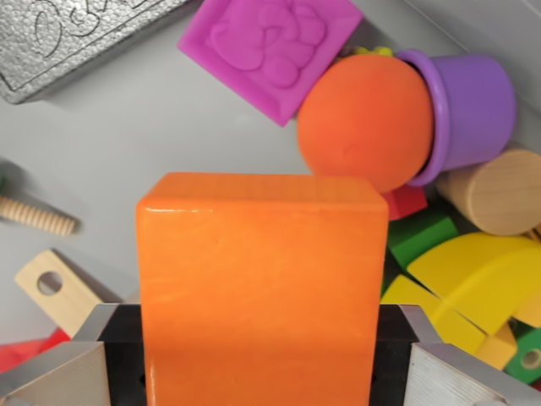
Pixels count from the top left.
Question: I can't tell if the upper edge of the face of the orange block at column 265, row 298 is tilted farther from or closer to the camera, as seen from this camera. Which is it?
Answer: closer

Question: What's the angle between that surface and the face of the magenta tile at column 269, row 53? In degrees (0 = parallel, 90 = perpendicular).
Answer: 5°

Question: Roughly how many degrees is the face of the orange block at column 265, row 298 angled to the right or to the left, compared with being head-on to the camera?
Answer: 0°

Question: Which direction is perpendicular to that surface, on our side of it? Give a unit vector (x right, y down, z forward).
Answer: [0.01, 0.30, -0.95]

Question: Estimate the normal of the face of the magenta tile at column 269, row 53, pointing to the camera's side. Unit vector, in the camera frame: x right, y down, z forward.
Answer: [0.07, 0.23, -0.97]

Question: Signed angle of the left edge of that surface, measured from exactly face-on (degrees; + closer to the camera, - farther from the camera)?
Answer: 4

